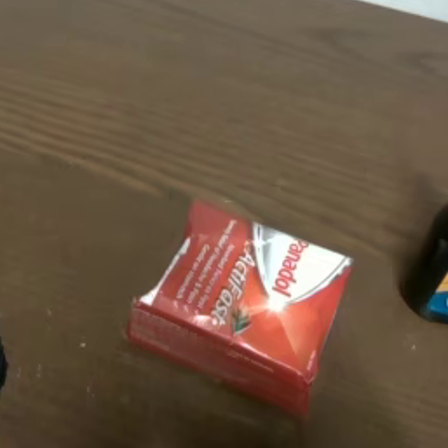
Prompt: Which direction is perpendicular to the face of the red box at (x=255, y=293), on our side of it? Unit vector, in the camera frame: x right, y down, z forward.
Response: (0.11, -0.56, -0.82)

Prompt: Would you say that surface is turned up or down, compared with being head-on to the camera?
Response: Up

